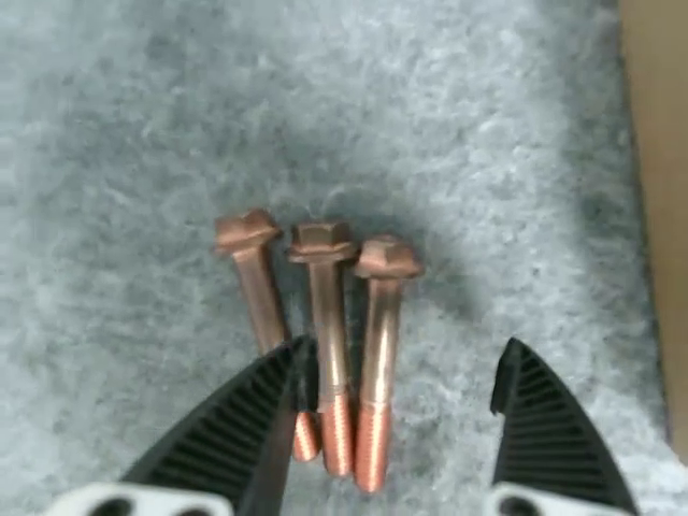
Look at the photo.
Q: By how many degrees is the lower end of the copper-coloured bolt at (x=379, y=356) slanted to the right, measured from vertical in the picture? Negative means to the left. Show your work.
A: Ends: lower (x=366, y=491); upper (x=391, y=236)
Result: -6
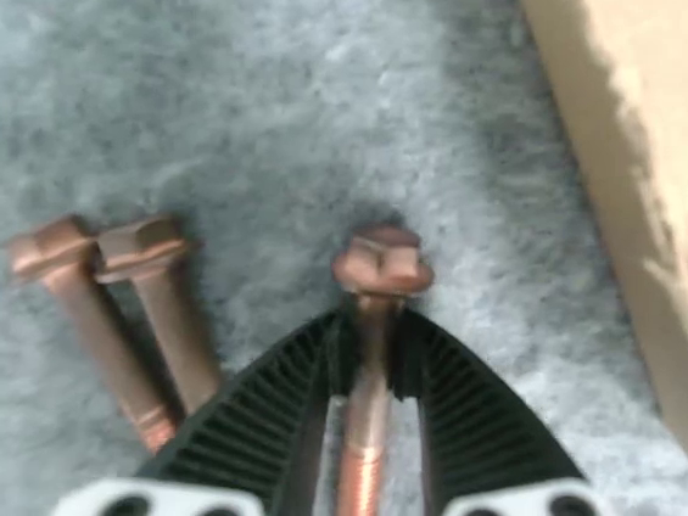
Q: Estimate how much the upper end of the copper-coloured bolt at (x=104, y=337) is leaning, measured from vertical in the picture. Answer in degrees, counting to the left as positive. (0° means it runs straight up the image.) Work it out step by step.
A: Ends: upper (x=41, y=226); lower (x=165, y=444)
Result: 30
